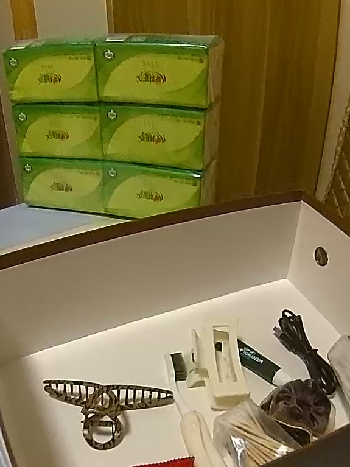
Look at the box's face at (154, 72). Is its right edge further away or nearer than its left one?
nearer
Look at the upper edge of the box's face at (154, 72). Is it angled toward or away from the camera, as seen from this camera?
toward the camera
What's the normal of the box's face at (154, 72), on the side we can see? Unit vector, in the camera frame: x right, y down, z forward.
x=-0.26, y=0.45, z=-0.85
